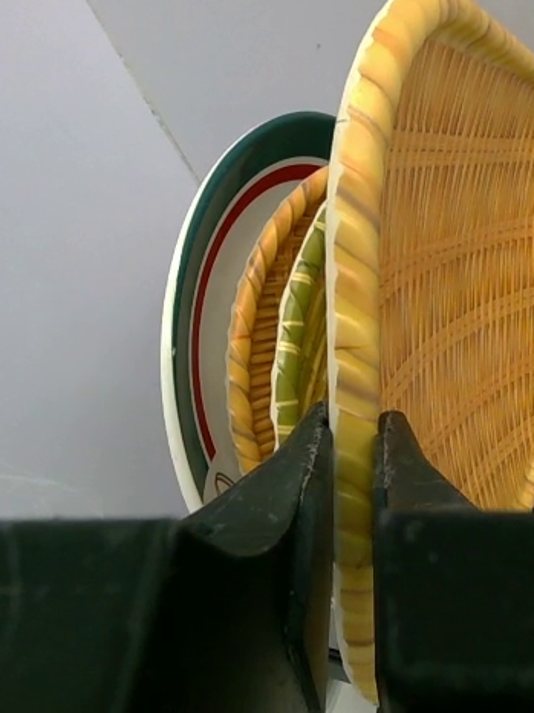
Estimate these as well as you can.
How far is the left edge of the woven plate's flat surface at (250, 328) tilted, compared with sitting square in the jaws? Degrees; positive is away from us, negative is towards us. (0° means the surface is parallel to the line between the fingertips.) -24
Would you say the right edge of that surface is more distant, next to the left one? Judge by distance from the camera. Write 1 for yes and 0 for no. 1
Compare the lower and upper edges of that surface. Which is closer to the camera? lower
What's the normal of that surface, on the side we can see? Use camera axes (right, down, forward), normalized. (0.22, -0.12, -0.97)
